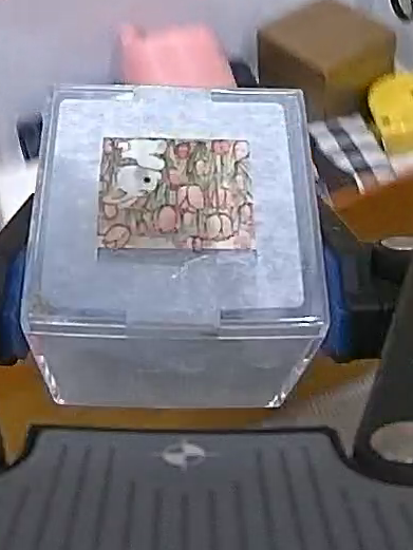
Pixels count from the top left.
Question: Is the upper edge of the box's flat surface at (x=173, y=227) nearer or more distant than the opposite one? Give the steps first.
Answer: Normal (right, down, forward): [0.07, -0.34, -0.94]
Result: more distant

